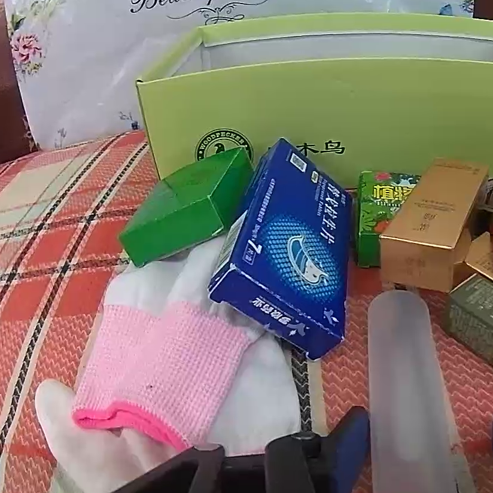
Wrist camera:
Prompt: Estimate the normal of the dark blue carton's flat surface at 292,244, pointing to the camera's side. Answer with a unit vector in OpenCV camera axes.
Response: (0.56, -0.56, -0.61)

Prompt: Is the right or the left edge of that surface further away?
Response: right

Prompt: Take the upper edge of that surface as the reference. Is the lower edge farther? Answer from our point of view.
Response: no

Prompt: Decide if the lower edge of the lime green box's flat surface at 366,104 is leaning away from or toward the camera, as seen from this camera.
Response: away

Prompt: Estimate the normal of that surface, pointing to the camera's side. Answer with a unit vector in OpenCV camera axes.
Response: (-0.08, 0.64, -0.76)

